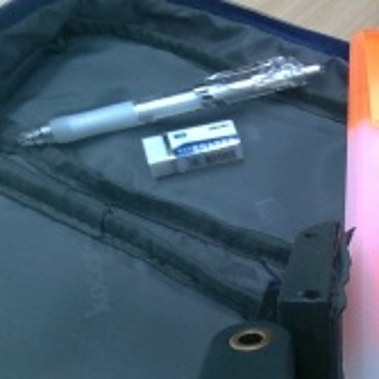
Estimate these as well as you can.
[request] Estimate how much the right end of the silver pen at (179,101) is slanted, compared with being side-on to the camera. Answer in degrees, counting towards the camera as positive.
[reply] -2
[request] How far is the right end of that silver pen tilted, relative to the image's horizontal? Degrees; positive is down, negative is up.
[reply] -15
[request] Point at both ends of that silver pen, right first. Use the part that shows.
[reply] (319,64) and (20,143)
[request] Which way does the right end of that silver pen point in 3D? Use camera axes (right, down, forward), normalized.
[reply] x=0.94, y=-0.33, z=0.00
